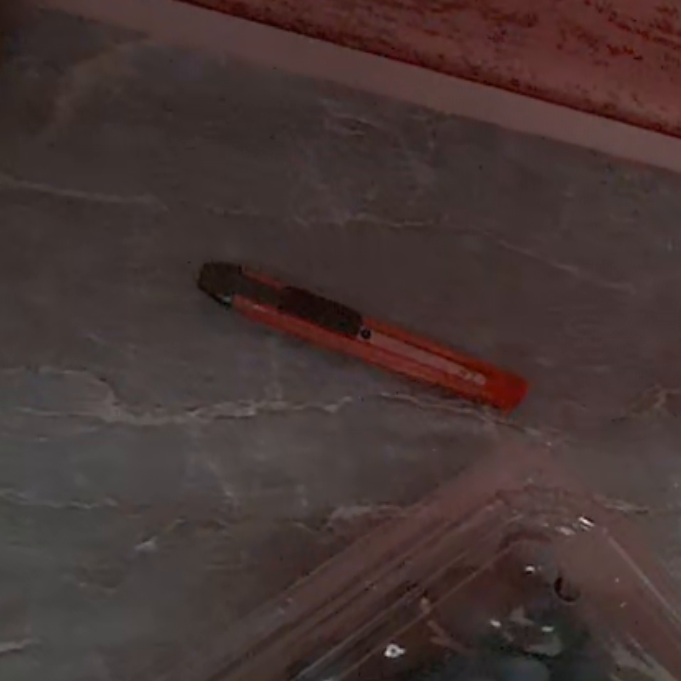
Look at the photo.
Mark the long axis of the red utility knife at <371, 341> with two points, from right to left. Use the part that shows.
<523, 401> and <197, 273>

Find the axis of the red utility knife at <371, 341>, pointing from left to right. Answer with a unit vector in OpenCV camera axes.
x=0.94, y=0.34, z=0.04

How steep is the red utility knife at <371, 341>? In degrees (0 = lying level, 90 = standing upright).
4°.

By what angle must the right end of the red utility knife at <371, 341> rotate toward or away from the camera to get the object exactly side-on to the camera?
Turn it 3° toward the camera.

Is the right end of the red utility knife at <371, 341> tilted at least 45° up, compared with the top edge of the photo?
No.

